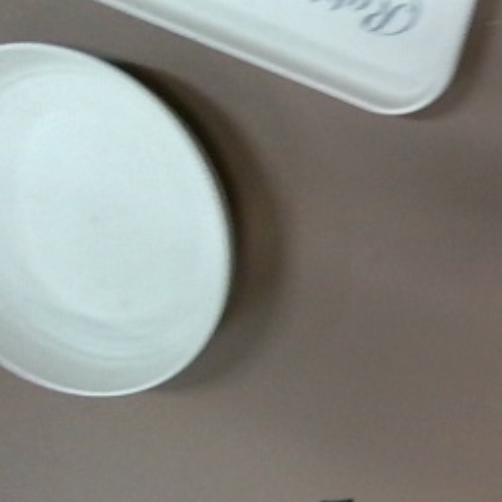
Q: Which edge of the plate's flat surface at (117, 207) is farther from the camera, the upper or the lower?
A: lower
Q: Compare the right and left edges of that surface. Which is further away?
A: left
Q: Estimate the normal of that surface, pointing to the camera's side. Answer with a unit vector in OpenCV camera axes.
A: [-0.57, 0.27, -0.78]
